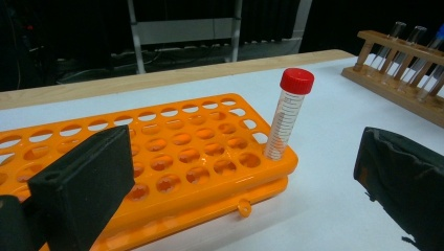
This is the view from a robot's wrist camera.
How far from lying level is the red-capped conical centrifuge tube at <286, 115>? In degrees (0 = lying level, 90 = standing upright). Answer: 89 deg.
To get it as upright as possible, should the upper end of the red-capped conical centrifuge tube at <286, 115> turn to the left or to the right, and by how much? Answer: Turn it 1 deg to the left.
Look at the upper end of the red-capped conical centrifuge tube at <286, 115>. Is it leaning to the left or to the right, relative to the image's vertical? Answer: To the right.
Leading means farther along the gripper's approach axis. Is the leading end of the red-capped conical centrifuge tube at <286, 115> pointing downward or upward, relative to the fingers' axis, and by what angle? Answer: 68 deg downward.
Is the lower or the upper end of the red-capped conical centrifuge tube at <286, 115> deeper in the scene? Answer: The lower end.
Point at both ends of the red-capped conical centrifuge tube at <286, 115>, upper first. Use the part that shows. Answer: <300, 69> and <272, 159>
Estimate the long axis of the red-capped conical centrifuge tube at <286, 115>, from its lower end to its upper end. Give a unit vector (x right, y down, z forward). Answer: [0.07, -0.78, -0.63]
